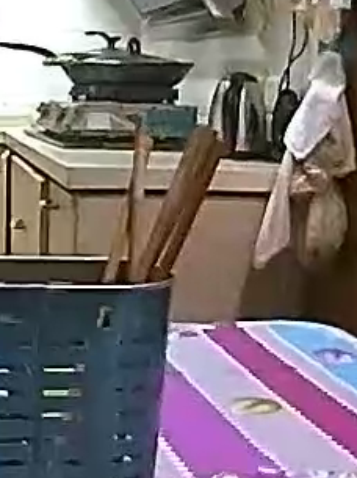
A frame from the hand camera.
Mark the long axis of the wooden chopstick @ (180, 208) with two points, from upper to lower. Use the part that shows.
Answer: (213, 129) and (146, 287)
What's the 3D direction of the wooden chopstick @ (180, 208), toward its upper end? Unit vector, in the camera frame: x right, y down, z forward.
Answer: (0.39, -0.91, 0.13)
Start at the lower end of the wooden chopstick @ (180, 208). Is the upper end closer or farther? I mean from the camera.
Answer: farther
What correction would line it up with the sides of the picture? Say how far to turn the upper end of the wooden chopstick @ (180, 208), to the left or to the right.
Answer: turn it 23 degrees to the left
